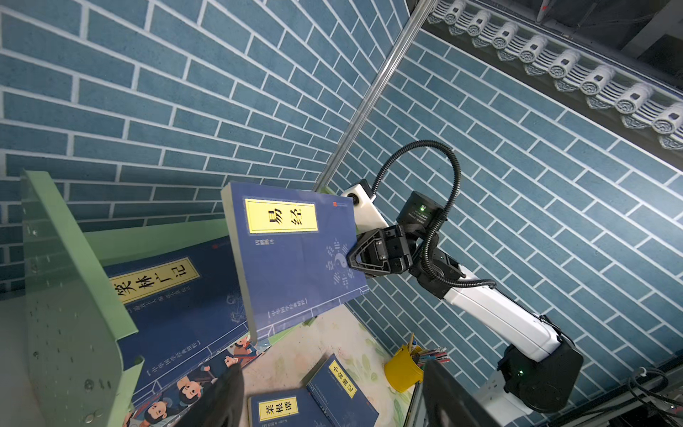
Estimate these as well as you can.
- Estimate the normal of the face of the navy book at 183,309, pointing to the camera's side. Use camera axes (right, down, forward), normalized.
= [0.60, -0.68, -0.42]
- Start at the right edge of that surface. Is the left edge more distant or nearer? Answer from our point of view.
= Nearer.
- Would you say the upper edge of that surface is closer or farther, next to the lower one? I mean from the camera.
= Farther.
